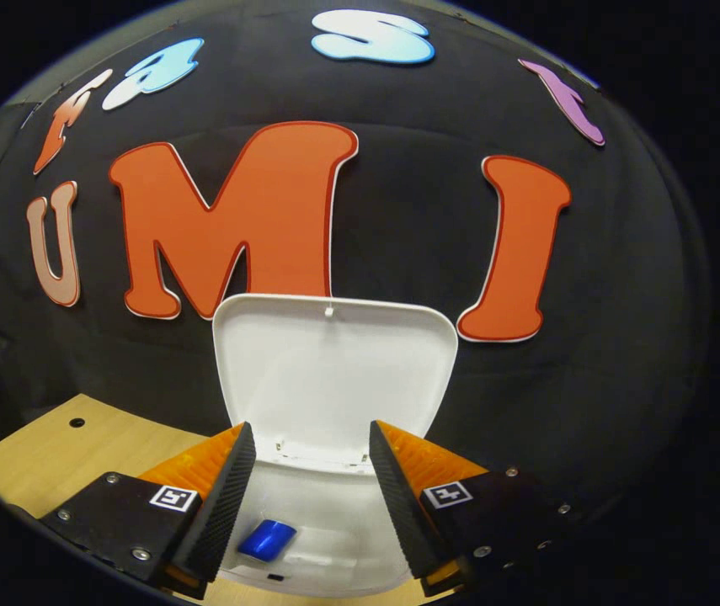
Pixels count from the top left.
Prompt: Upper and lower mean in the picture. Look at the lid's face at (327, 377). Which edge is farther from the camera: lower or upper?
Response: Lower.

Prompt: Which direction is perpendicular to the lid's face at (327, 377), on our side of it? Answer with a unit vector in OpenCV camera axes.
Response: [-0.05, 0.26, -0.96]

